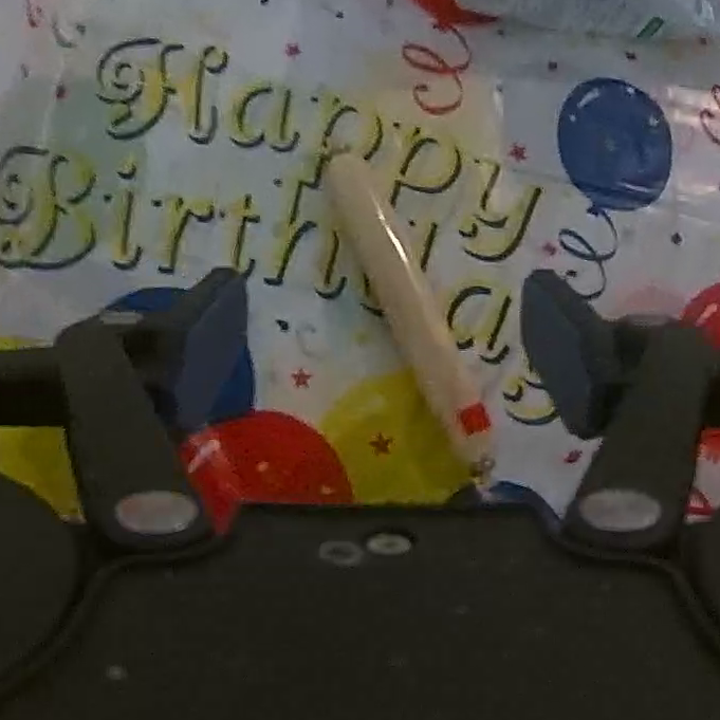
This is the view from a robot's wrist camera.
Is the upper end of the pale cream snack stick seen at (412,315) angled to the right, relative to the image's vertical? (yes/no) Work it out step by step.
Ends: upper (335,153); lower (491,474)
Result: no

